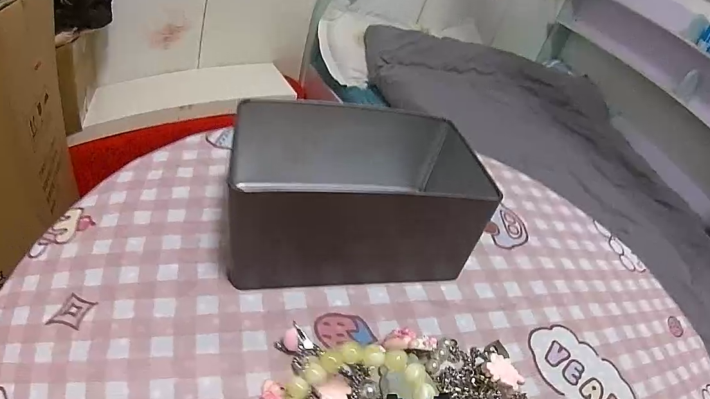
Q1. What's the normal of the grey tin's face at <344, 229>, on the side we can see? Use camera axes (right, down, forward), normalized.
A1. [0.19, 0.64, -0.75]

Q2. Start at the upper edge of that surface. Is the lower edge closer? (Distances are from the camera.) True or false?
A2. False.

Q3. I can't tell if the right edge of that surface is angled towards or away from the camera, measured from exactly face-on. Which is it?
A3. Away.

